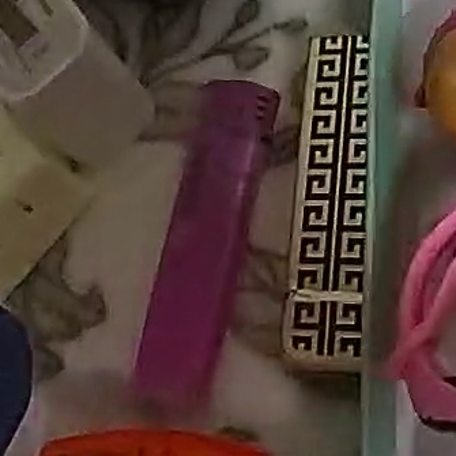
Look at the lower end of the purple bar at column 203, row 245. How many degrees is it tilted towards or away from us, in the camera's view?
9° towards us.
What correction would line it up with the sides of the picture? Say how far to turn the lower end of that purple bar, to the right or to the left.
Turn it 13° to the right.
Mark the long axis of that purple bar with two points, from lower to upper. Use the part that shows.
column 165, row 410 and column 244, row 79
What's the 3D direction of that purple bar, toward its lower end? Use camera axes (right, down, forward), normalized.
(-0.23, 0.96, -0.17)
